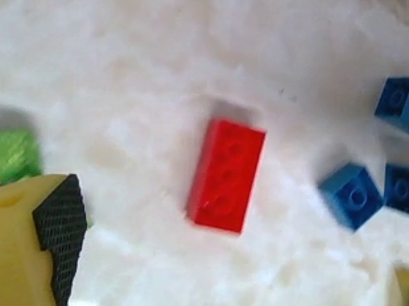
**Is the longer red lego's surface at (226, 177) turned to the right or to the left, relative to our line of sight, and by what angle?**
right by 18°

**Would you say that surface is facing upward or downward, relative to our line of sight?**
down

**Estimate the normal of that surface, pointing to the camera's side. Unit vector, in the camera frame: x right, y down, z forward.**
[0.27, 0.13, -0.95]

